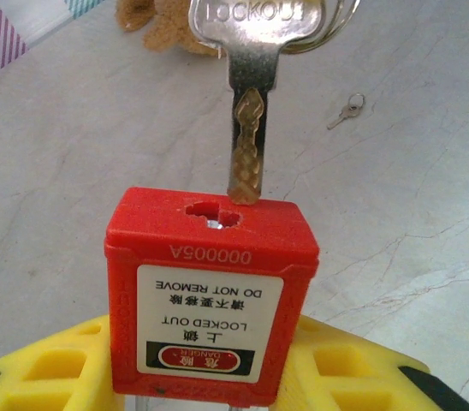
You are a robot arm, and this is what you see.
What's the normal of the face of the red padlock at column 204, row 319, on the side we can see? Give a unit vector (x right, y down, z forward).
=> (0.06, 0.41, -0.91)
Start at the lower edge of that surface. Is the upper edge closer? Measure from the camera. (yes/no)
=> yes
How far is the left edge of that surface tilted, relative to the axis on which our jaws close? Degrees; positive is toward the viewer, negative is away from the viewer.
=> -3
